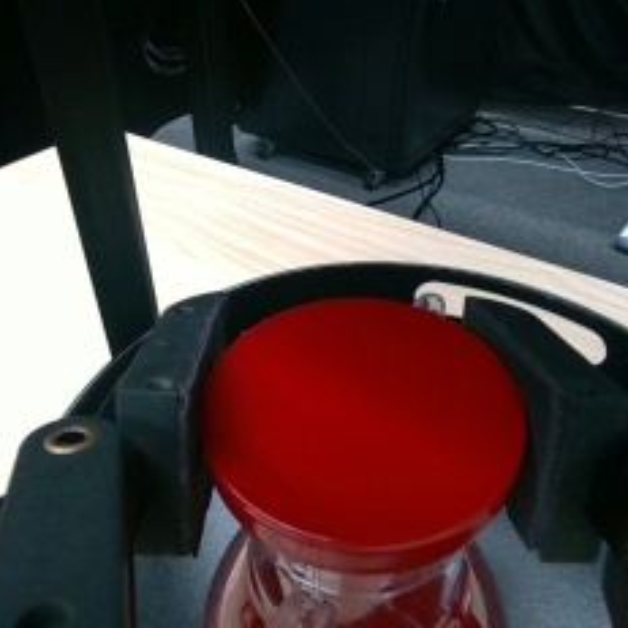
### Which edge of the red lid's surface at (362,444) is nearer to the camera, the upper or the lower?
the lower edge

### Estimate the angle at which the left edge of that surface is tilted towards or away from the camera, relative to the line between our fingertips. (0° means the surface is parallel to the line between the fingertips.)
0 deg

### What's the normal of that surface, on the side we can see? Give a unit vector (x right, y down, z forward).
[0.03, -0.75, -0.66]

